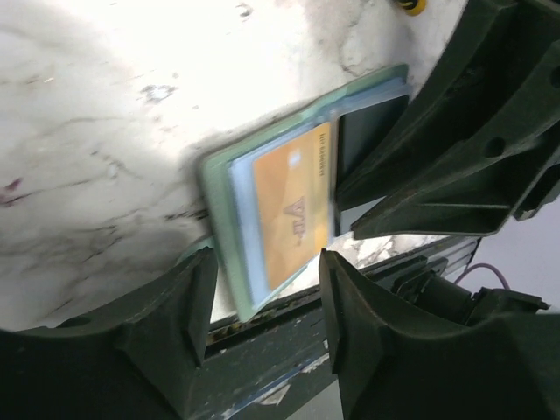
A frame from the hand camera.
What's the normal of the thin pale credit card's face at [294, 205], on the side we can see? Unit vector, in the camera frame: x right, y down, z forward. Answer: x=0.70, y=0.37, z=-0.61
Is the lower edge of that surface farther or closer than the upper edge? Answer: Farther.
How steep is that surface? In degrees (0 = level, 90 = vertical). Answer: 1°.
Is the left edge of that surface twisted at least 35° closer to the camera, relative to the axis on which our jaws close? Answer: Yes.
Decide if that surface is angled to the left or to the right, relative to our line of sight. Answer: Right.
